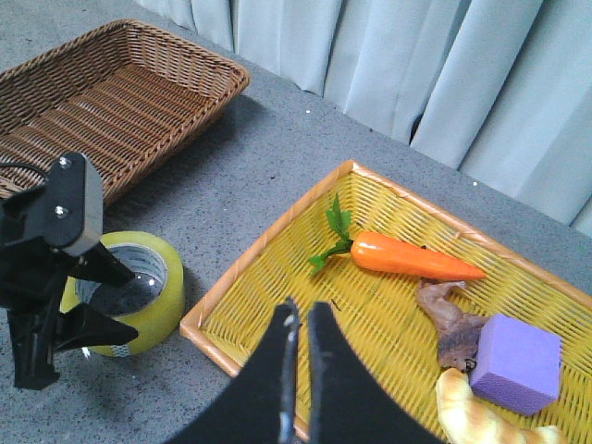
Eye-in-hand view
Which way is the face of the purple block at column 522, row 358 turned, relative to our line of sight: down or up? up
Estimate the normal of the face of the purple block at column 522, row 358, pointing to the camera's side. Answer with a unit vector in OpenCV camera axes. x=0.05, y=-0.61, z=-0.79
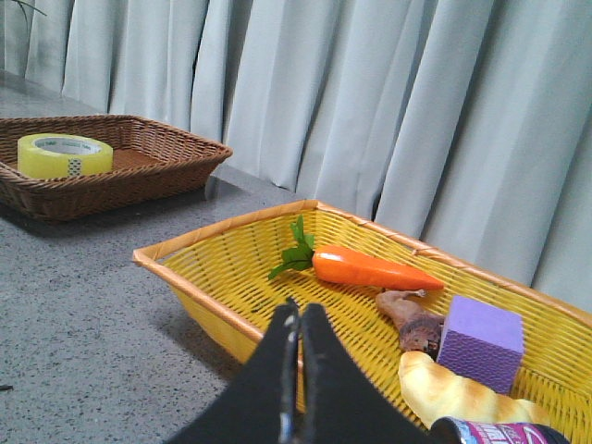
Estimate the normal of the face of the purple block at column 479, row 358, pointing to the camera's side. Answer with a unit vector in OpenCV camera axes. x=-0.38, y=0.31, z=-0.87
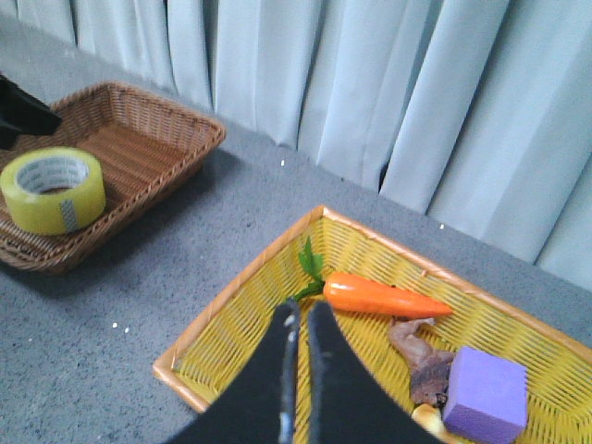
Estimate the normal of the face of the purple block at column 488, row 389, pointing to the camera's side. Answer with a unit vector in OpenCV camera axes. x=0.06, y=-0.71, z=-0.70
